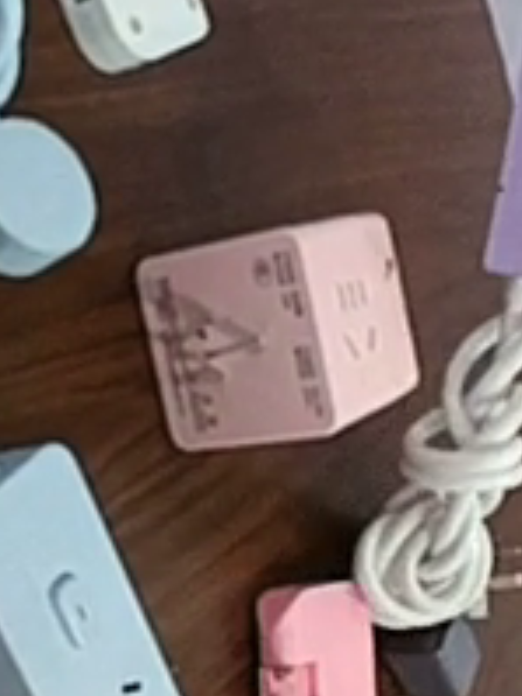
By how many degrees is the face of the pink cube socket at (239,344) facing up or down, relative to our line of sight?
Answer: down by 10 degrees
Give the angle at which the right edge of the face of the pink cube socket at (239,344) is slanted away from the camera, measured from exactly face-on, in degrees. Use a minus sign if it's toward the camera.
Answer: -32
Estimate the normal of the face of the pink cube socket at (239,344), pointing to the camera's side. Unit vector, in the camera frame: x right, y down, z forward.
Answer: [-0.51, 0.15, -0.85]
